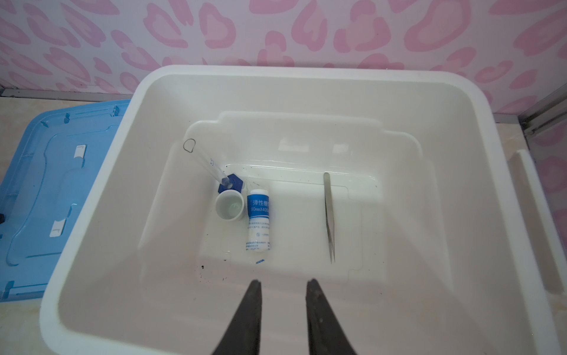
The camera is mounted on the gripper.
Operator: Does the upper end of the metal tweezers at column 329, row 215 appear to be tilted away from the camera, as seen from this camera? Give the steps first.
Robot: Ends: upper column 326, row 172; lower column 333, row 263
Axis, lower to upper (right, down, forward): x=0.00, y=-0.93, z=0.36
Result: yes
